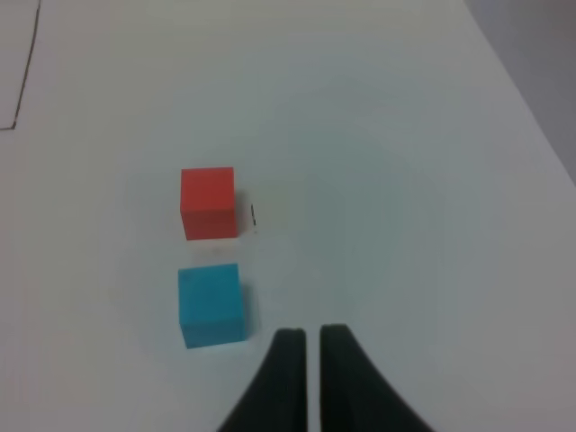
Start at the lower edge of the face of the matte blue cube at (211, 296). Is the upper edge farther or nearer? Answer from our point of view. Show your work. Normal (right, down, forward): [0.03, -0.60, -0.80]
Result: Farther.
